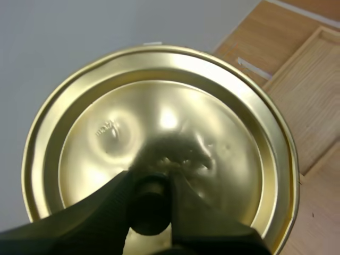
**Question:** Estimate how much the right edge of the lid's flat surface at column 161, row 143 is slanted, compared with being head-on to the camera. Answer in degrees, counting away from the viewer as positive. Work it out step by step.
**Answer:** Normal (right, down, forward): x=-0.03, y=0.09, z=-1.00
Result: -4

